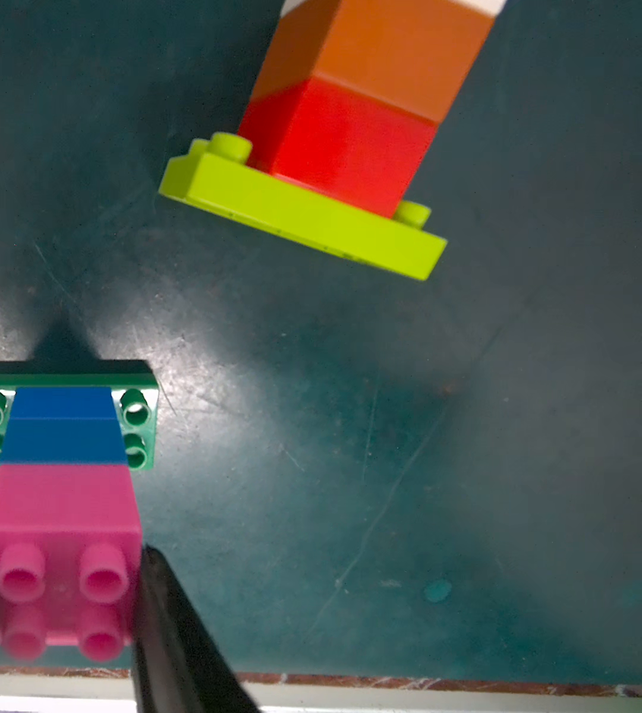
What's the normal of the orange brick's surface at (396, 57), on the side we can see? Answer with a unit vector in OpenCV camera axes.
(0.43, 0.36, -0.83)
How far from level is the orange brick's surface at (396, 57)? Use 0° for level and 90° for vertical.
3 degrees
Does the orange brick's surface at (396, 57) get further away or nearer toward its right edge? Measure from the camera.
further away
